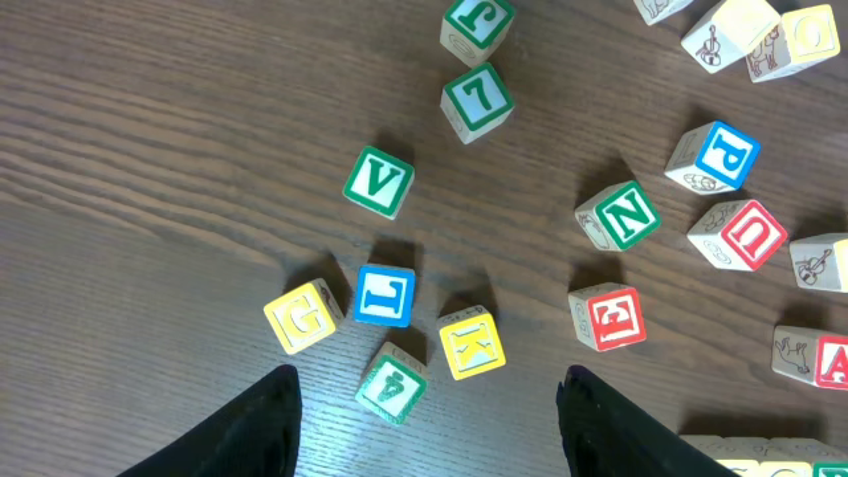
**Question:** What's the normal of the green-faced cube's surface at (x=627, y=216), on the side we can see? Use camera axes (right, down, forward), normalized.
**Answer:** x=0.02, y=-0.01, z=-1.00

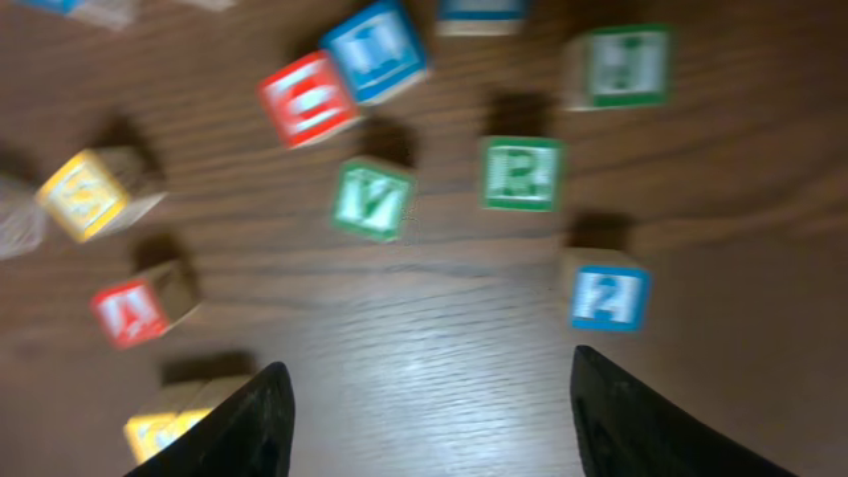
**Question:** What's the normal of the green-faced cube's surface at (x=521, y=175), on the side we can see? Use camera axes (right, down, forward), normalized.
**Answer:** x=-0.06, y=0.26, z=-0.96

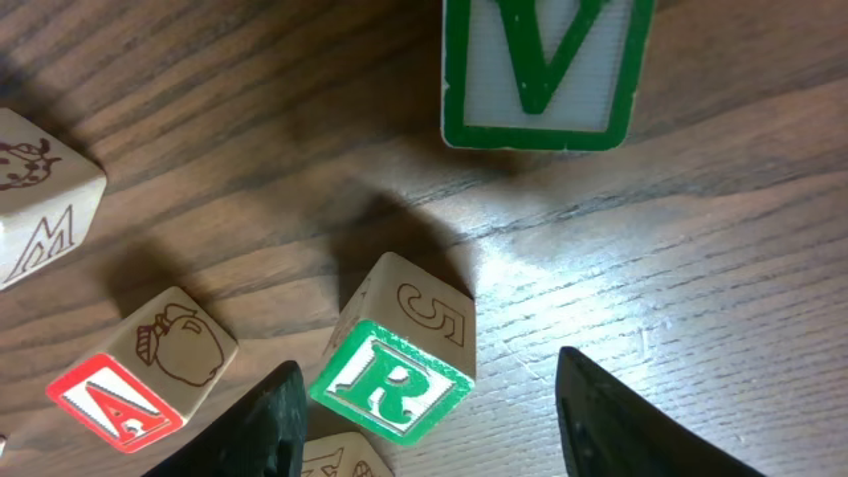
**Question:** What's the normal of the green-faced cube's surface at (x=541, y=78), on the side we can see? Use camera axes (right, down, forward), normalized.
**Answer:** x=-0.11, y=0.44, z=-0.89

